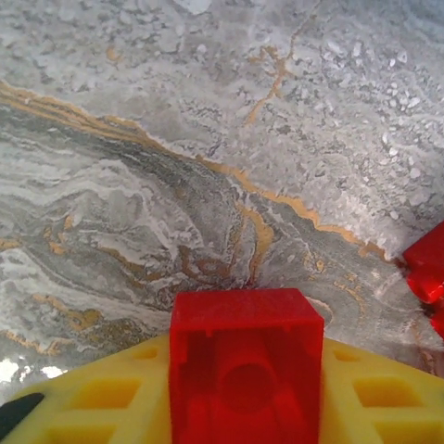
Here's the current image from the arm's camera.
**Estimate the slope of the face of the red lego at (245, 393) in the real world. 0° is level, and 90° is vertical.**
10°.

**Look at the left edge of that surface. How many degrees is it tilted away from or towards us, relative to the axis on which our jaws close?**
7° towards us.

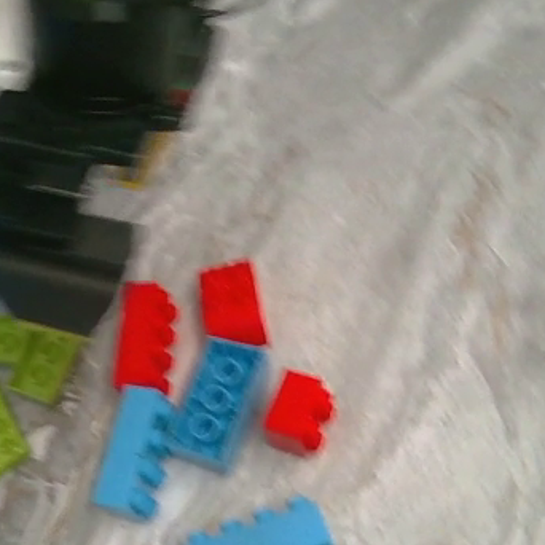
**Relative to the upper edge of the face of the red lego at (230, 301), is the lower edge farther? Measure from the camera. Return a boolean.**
False

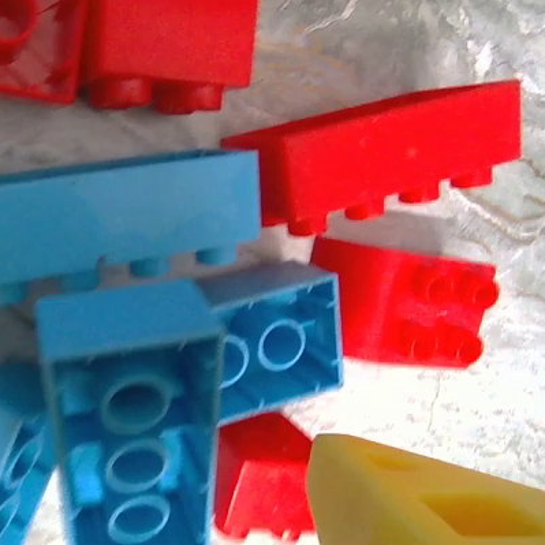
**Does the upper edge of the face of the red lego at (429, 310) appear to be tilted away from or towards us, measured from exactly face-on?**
Towards us.

